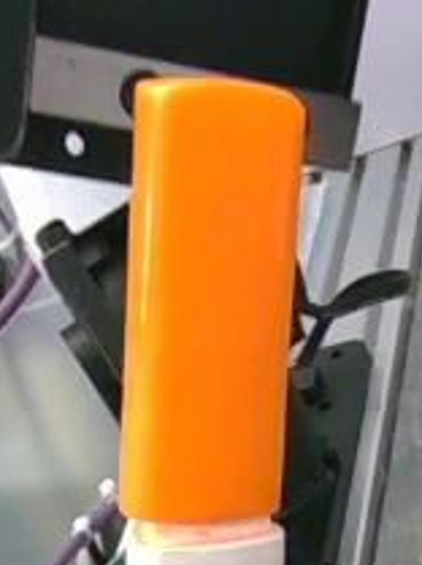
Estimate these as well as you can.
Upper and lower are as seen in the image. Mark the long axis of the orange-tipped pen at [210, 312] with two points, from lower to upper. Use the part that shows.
[196, 524] and [224, 79]
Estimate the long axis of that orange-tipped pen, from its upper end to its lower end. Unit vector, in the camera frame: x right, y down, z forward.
[-0.07, 1.00, 0.06]
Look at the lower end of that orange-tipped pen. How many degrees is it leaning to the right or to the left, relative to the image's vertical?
to the left by 4°
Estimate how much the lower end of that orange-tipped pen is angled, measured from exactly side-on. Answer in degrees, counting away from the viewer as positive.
5
